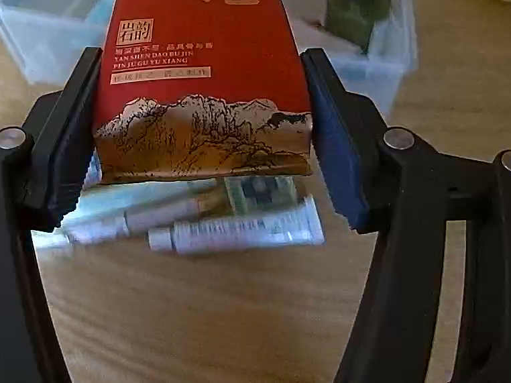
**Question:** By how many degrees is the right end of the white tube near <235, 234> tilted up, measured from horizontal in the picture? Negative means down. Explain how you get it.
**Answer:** Ends: right <321, 221>; left <148, 239>
Result: 6

